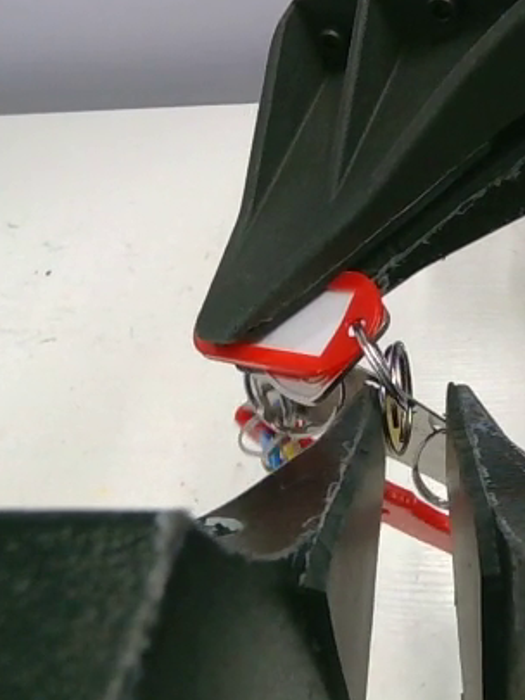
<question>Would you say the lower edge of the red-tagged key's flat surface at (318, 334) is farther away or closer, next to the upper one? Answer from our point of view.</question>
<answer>closer</answer>
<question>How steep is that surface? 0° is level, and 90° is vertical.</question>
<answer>18 degrees</answer>
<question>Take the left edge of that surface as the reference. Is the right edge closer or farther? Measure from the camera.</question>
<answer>closer</answer>
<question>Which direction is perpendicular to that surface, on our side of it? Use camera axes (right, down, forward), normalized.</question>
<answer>[-0.54, -0.52, -0.66]</answer>
